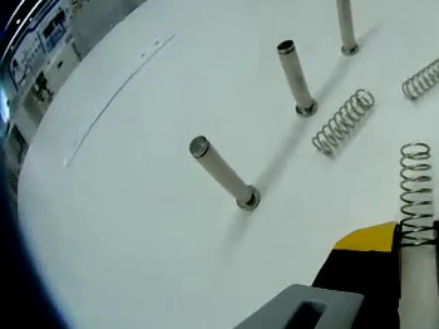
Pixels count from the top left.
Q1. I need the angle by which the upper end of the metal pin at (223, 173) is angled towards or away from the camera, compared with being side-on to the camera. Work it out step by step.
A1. Ends: upper (193, 139); lower (256, 205)
Axis, lower to upper (right, down, forward): (-0.51, -0.51, -0.69)
Result: towards by 47 degrees

